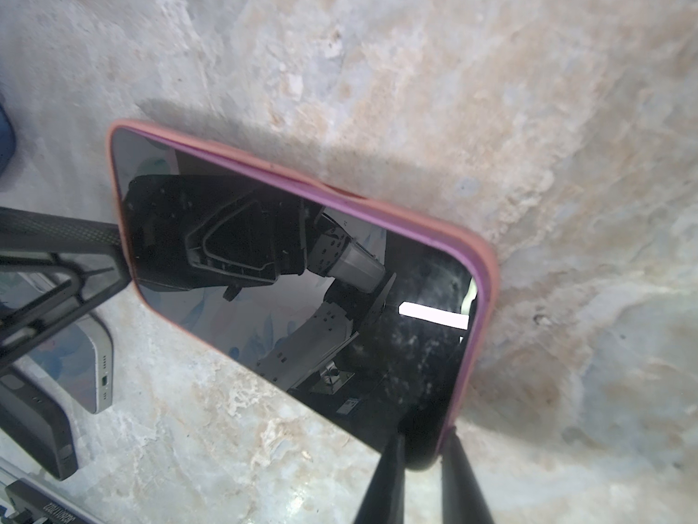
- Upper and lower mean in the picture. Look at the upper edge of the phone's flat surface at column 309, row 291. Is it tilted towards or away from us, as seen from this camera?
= Towards.
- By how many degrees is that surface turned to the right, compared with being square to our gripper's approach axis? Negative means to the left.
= -21
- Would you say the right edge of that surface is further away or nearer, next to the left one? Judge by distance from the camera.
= Nearer.
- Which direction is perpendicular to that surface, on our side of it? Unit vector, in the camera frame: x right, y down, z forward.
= x=-0.55, y=0.25, z=-0.80
